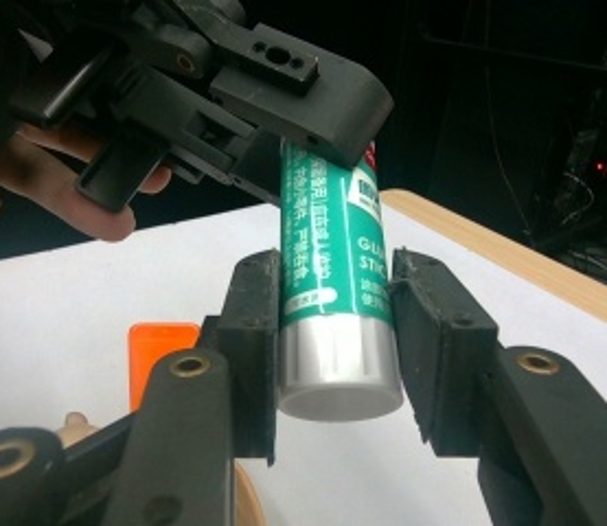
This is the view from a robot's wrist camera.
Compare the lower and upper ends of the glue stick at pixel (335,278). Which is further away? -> Upper
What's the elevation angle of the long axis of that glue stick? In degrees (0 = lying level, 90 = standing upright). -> 33°
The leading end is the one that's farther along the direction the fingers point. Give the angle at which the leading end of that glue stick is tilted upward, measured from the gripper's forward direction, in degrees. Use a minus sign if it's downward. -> 45
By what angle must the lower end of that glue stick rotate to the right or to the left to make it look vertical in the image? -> Turn it left by 4°
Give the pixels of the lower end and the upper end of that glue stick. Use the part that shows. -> (345,420) and (325,138)
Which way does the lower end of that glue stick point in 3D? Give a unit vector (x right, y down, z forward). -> [0.03, 0.89, -0.45]
